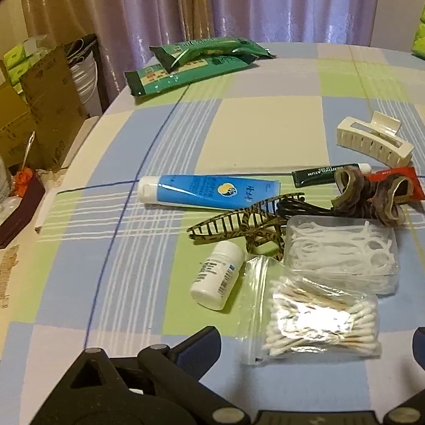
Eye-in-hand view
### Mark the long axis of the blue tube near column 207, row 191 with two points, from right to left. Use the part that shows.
column 279, row 192 and column 137, row 192

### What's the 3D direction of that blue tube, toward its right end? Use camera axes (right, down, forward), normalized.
(1.00, 0.01, -0.02)

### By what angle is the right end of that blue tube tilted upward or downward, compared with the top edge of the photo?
0 degrees

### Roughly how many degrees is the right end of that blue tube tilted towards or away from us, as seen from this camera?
Towards by 2 degrees

